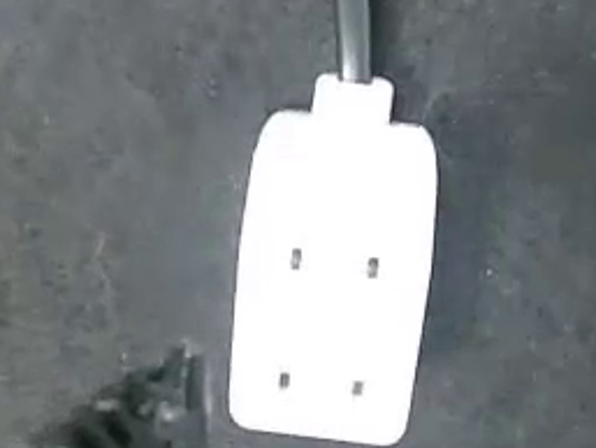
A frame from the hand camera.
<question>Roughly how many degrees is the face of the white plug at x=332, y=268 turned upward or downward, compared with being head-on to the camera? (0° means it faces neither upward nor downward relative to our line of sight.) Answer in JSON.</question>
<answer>{"direction": "down", "degrees": 24}</answer>
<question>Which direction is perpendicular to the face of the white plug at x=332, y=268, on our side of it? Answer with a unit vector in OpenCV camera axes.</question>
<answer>[-0.06, 0.37, -0.93]</answer>
